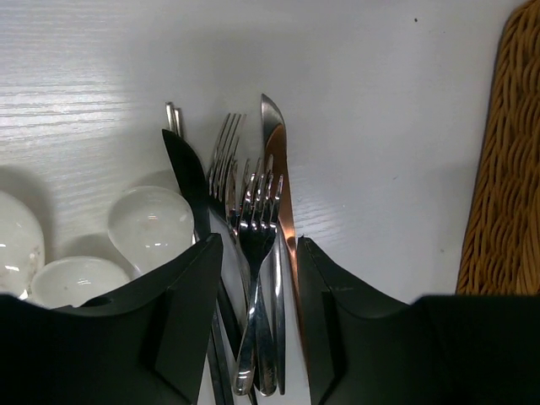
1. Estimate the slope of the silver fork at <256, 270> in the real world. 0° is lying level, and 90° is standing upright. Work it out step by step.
Ends: lower <255, 395>; upper <258, 159>
Axis, upper to lower (right, down, forward): (-0.02, 0.93, 0.36)
Up: (0.33, 0.29, -0.90)
Result: 4 degrees.
